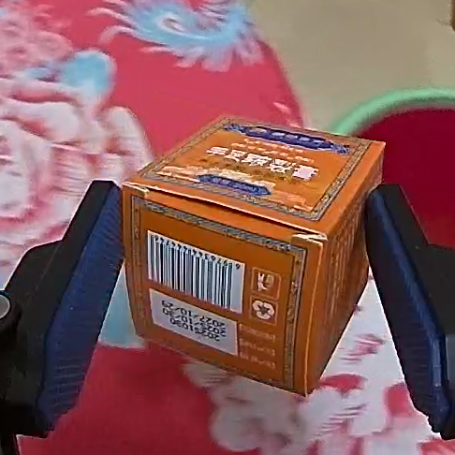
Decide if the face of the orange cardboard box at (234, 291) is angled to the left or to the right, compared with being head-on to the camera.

Left.

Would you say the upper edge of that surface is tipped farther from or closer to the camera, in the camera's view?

Closer.

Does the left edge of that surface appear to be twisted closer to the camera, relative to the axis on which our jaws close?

No.

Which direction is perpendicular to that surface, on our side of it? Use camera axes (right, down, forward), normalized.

x=-0.41, y=0.47, z=-0.78

